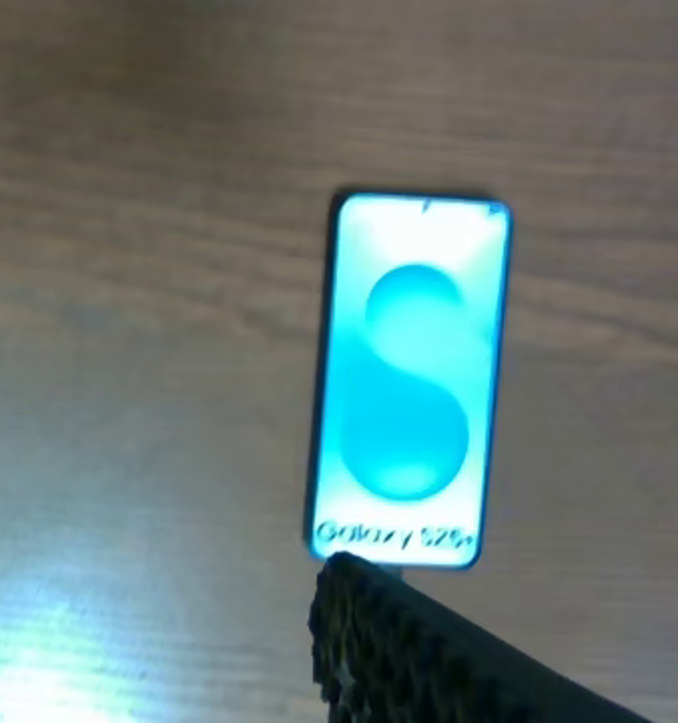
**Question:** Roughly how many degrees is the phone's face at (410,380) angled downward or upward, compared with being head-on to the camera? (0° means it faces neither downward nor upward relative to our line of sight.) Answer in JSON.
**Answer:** {"direction": "down", "degrees": 5}

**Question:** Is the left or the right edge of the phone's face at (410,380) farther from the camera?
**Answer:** Right.

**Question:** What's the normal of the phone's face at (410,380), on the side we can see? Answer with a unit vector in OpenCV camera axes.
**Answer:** (0.40, 0.05, -0.92)

